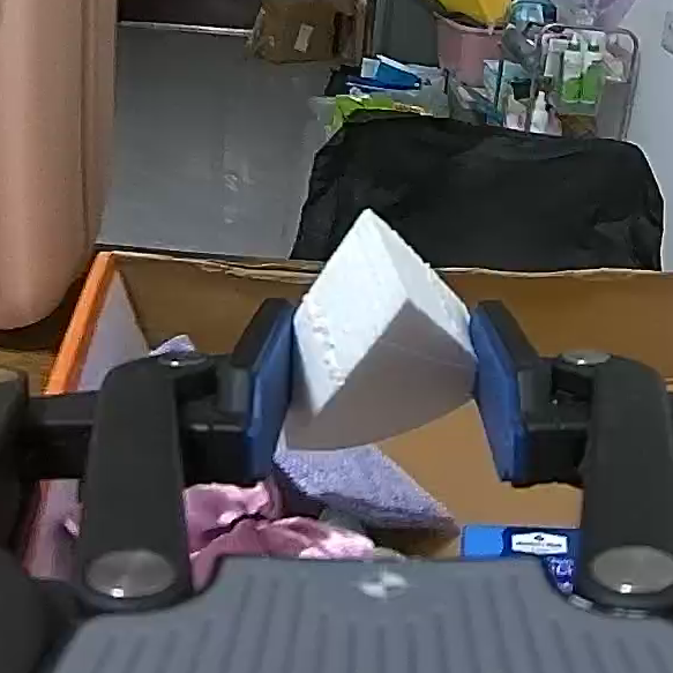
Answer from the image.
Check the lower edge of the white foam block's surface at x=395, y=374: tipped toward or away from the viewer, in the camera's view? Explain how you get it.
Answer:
Normal (right, down, forward): x=0.26, y=0.63, z=-0.73
Result: away from the viewer
